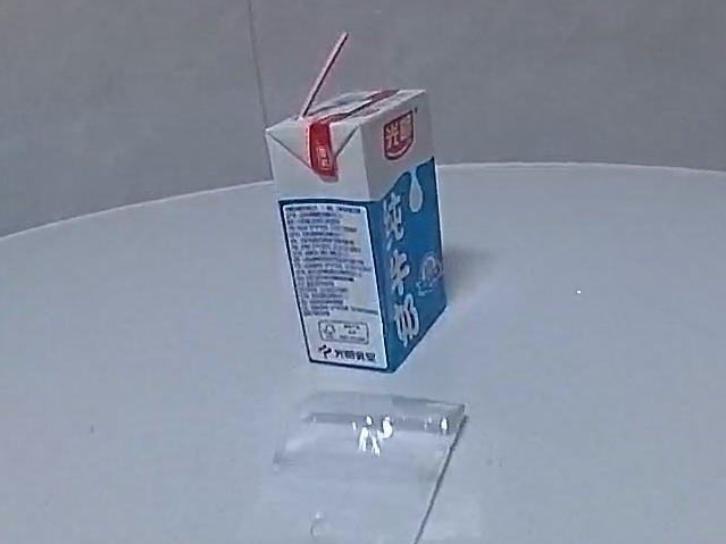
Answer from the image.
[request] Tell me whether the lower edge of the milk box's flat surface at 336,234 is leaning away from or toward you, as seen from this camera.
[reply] away
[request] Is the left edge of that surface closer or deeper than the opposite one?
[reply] deeper
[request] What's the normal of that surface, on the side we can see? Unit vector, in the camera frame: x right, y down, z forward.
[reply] [-0.43, 0.42, -0.80]
